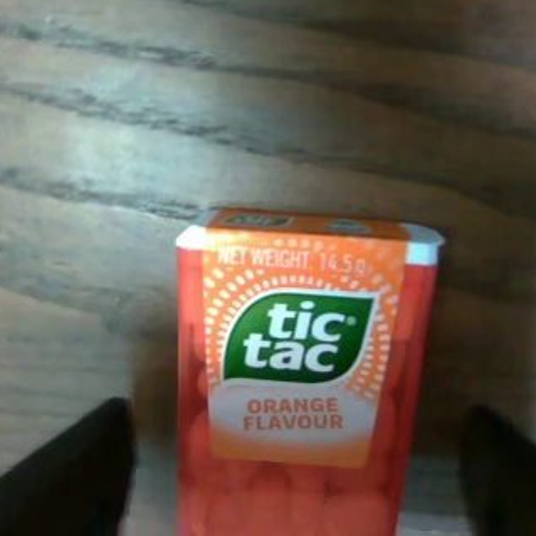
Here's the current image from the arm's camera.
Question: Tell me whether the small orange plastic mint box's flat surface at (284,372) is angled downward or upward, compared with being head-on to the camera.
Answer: Down.

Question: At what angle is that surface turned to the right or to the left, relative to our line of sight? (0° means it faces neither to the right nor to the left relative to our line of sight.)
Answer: Left by 1°.

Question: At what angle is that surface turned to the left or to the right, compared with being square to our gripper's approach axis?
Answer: Right by 3°.

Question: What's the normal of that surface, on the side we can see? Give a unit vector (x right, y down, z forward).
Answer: (-0.05, 0.29, -0.95)

